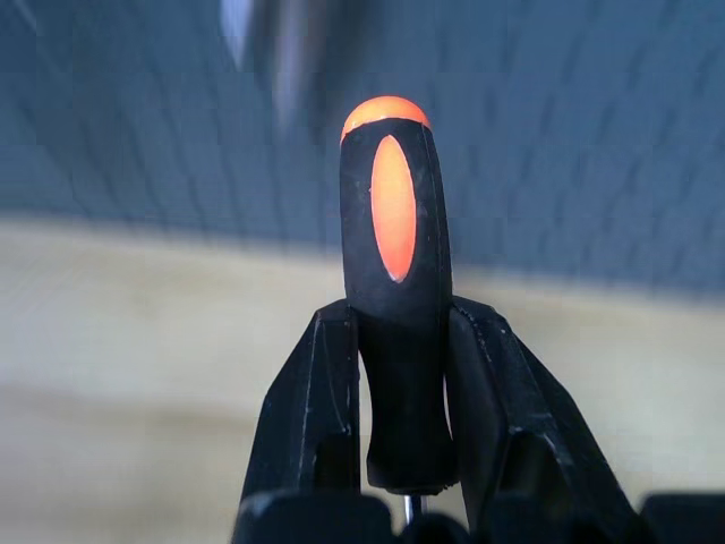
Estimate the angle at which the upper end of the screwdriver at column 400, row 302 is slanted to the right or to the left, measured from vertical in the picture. 5° left
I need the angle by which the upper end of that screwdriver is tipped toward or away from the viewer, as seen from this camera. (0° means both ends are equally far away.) 2° away
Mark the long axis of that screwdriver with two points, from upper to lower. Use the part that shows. column 382, row 96 and column 418, row 520
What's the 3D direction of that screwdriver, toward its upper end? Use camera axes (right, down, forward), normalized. [-0.08, -0.99, 0.11]
